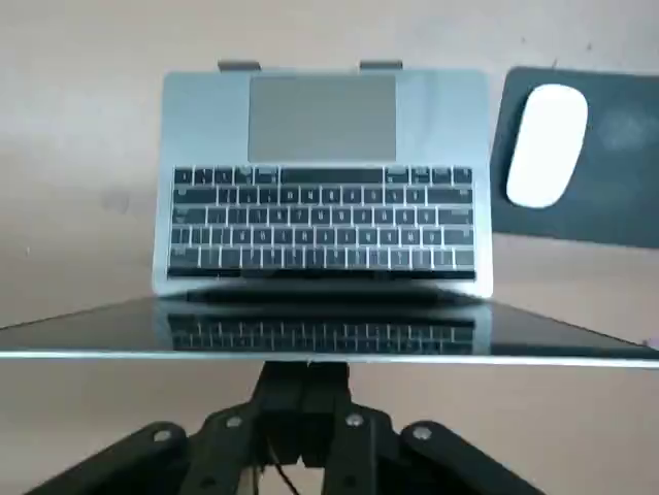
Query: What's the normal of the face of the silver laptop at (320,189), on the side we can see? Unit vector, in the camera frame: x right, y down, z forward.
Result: x=-0.06, y=-0.08, z=-1.00
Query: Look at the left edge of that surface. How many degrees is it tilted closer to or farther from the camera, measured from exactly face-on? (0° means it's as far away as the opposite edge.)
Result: 5° farther.
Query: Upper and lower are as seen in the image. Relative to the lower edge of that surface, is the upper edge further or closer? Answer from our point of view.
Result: Further.
